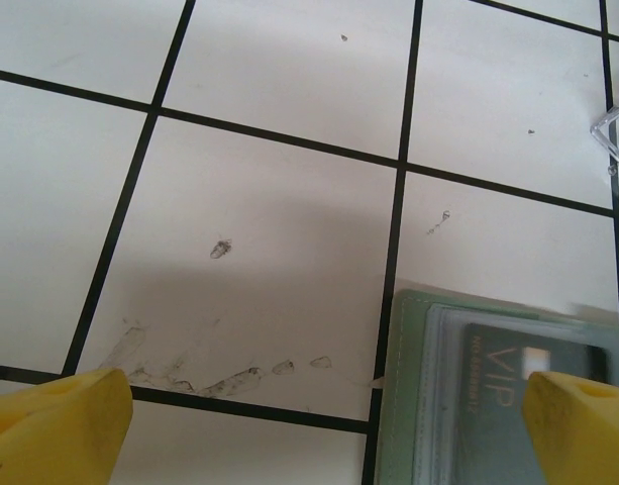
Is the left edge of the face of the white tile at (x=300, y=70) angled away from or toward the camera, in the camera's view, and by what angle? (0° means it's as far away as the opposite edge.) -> 9 degrees toward
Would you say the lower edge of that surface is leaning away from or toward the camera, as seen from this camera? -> Toward
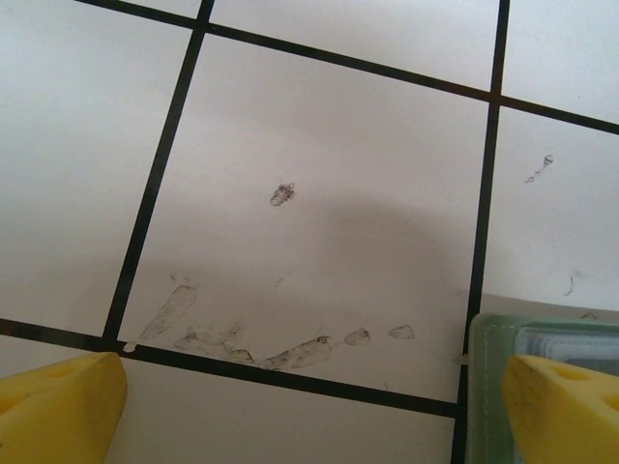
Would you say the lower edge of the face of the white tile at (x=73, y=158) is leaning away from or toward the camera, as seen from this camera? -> Toward
